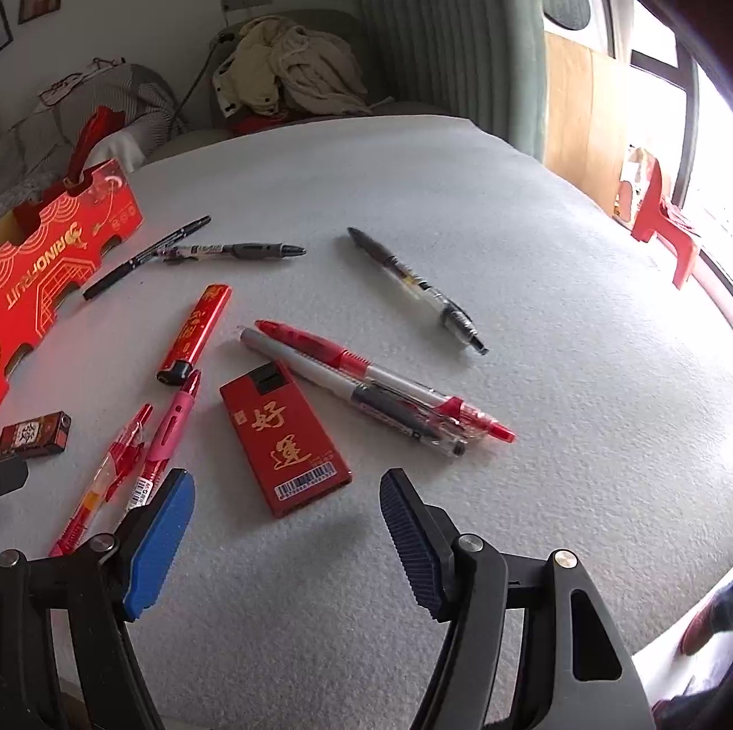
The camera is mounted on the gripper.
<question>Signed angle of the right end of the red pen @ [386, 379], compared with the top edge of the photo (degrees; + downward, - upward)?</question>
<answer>25</answer>
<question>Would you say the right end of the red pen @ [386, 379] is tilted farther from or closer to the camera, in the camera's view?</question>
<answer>closer</answer>
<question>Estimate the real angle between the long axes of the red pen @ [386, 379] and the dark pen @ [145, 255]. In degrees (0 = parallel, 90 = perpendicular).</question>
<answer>80 degrees</answer>
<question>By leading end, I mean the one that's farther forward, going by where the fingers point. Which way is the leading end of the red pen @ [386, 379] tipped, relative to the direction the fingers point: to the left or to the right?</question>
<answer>left</answer>
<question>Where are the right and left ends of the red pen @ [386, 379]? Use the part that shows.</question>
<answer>[514, 441] and [255, 322]</answer>
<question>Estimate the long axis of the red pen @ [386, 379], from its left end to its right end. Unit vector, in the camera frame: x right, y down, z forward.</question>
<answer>(0.87, 0.38, -0.31)</answer>
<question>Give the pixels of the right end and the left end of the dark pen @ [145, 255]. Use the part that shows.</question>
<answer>[210, 217] and [84, 298]</answer>
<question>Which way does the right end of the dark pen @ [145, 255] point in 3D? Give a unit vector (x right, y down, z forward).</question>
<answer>(0.63, -0.59, 0.50)</answer>
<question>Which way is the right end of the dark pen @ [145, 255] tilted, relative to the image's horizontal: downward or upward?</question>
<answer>up</answer>
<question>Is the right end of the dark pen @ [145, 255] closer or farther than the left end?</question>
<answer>farther</answer>
